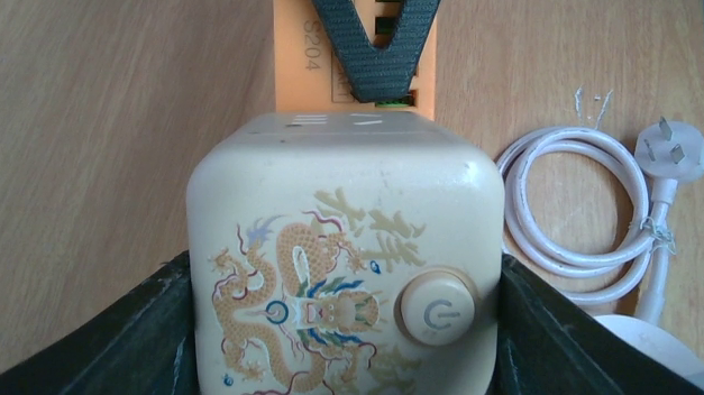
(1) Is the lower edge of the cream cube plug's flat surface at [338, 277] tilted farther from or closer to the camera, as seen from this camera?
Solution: Farther
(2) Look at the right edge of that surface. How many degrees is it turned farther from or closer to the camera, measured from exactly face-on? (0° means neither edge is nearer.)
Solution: 2° farther
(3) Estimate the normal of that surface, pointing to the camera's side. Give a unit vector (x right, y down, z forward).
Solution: (0.06, 0.26, -0.96)
